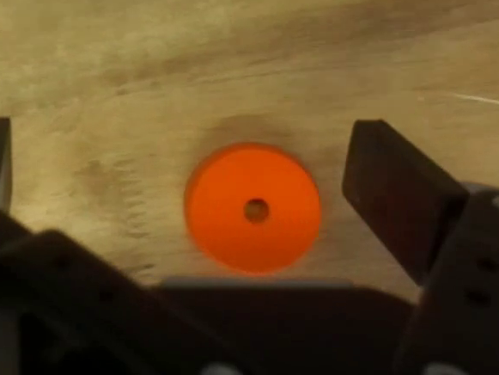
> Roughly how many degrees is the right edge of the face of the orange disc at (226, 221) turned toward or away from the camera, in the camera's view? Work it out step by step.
Normal (right, down, forward): x=0.11, y=0.20, z=-0.97
Result: 4° away
